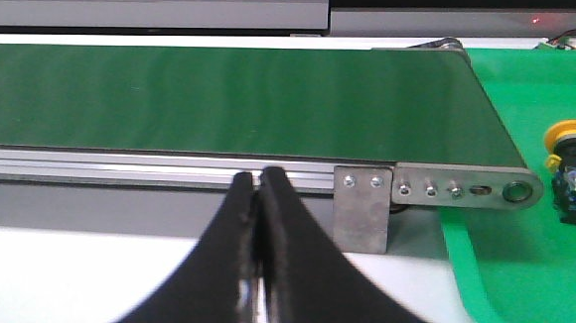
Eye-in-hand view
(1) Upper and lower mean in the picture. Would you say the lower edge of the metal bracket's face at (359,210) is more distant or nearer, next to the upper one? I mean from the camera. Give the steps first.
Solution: Normal (right, down, forward): x=-0.09, y=0.62, z=-0.78
Result: more distant
